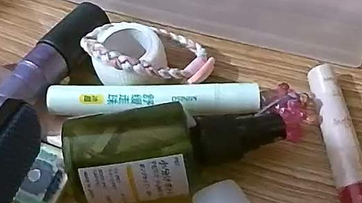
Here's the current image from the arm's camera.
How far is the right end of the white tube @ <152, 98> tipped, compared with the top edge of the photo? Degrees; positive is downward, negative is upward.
-1
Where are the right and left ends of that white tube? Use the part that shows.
<259, 94> and <46, 97>
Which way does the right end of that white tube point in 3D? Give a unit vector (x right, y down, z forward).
(1.00, -0.03, -0.02)
